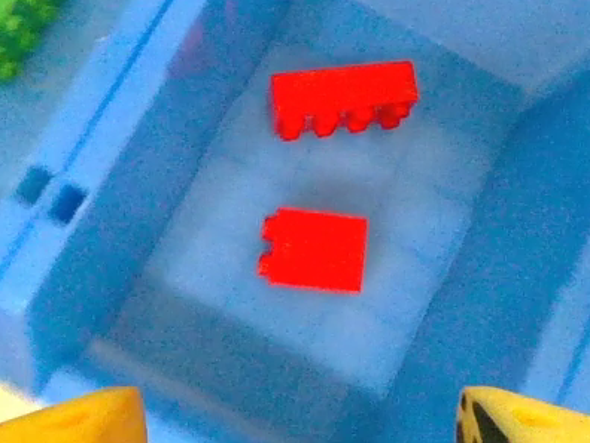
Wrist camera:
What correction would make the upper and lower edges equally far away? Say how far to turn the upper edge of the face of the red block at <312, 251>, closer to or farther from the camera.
Turn it closer to the camera by 2°.
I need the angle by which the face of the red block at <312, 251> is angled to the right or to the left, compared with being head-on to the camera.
Right by 5°.
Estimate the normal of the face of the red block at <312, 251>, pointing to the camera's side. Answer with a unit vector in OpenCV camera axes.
(0.06, -0.09, -0.99)
